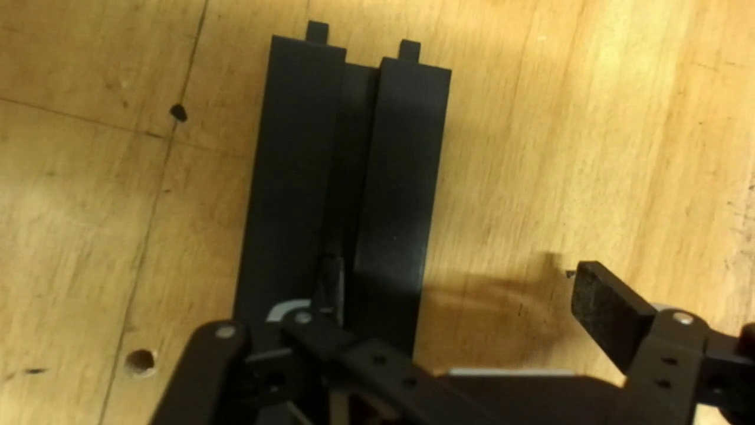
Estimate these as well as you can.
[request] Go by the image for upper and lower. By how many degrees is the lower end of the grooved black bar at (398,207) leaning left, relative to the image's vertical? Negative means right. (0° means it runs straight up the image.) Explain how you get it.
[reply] Ends: lower (379,350); upper (417,61)
Result: 8
